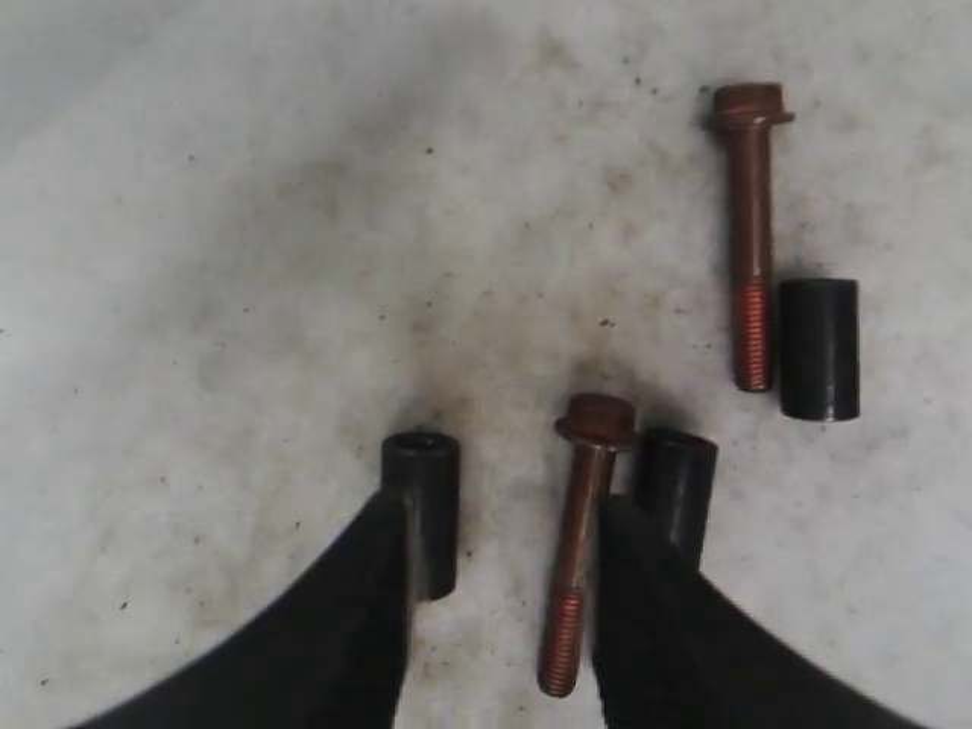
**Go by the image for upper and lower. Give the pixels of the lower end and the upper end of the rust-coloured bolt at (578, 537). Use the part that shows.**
(549, 695) and (605, 395)

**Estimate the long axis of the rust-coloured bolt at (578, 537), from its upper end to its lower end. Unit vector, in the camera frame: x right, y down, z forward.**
x=-0.15, y=0.96, z=0.25

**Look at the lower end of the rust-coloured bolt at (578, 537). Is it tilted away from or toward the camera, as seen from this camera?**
Away.

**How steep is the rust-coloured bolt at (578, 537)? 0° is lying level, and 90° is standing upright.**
8 degrees.

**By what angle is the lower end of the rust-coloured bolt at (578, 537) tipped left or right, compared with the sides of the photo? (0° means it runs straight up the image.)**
Left by 10 degrees.

